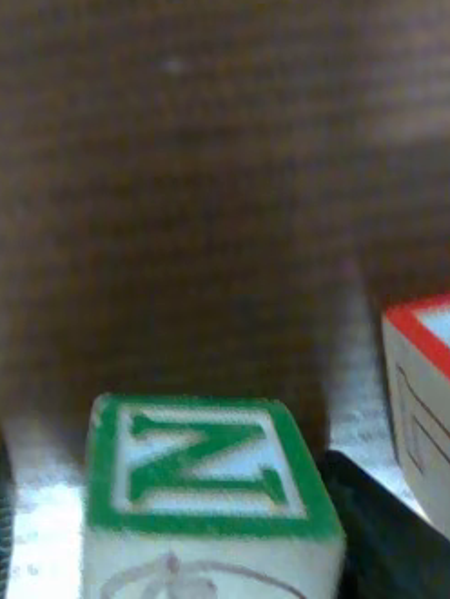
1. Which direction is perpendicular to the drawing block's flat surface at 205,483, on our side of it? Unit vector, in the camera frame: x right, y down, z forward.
(0.10, -0.90, -0.43)
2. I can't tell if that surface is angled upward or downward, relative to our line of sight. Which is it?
Upward
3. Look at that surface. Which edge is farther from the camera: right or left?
The right edge
